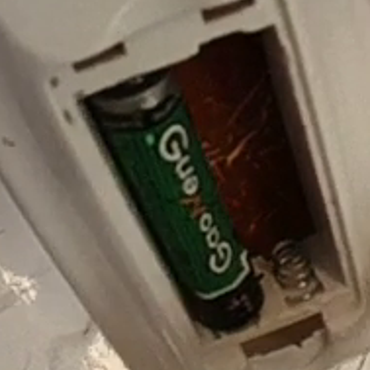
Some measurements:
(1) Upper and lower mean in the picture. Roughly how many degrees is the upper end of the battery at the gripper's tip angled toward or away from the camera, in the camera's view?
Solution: Toward by 41°.
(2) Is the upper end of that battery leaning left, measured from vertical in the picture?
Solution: Yep.
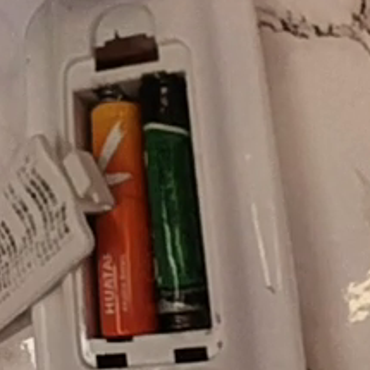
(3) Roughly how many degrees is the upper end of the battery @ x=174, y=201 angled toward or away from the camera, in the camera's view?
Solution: Away by 14°.
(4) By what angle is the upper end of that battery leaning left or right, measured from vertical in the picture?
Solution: Left by 6°.
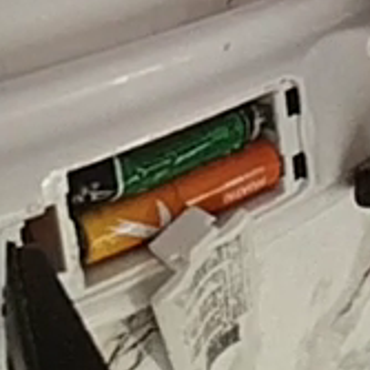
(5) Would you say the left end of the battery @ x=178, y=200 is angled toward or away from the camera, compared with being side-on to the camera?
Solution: Toward.
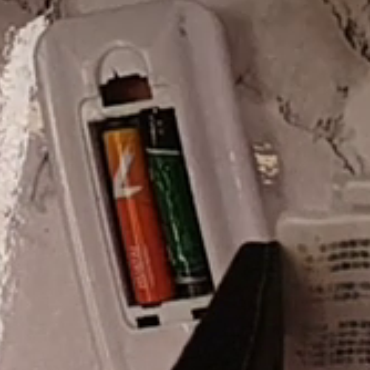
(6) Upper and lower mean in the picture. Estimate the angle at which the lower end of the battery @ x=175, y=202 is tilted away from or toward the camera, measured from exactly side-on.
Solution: Away by 2°.
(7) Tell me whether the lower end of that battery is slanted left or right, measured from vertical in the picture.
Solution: Right.
